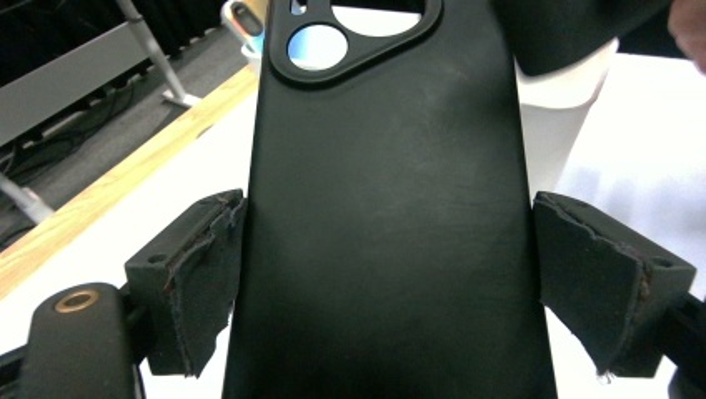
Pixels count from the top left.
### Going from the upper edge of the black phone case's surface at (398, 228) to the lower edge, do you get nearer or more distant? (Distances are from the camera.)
Nearer

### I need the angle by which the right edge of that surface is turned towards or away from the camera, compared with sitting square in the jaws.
2 degrees away from the camera

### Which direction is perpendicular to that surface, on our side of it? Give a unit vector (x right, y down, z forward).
x=0.04, y=-0.28, z=-0.96

